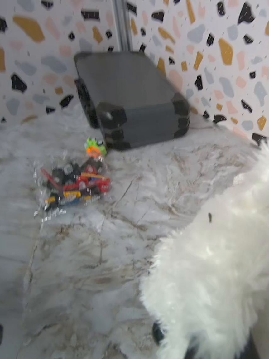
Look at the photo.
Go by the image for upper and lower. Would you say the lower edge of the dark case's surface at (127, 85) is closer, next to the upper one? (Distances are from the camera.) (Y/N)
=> Y
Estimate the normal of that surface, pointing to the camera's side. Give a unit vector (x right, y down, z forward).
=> (-0.12, -0.70, -0.71)
